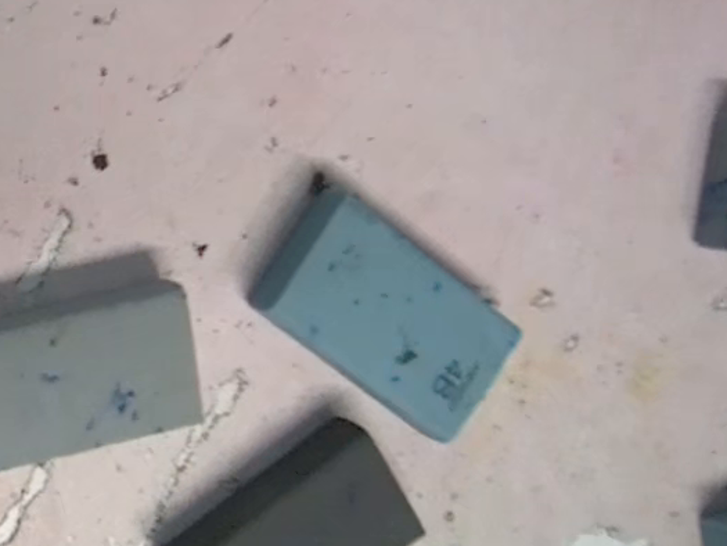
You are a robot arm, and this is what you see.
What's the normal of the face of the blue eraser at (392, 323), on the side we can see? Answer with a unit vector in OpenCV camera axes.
[0.54, 0.14, -0.83]
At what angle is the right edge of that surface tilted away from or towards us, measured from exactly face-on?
34° away from us.
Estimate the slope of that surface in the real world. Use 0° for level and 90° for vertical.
2°.
